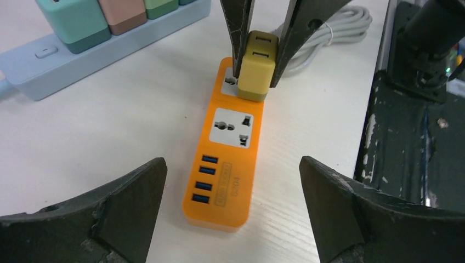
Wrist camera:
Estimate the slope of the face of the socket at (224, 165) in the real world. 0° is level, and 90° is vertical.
1 degree
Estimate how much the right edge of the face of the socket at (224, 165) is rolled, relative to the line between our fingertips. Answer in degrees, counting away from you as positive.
7
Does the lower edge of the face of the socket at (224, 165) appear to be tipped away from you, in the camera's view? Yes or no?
no
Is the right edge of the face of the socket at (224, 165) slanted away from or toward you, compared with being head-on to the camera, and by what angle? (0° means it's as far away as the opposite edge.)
away by 5 degrees
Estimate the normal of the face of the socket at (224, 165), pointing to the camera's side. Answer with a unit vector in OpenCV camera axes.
(0.11, -0.47, -0.88)
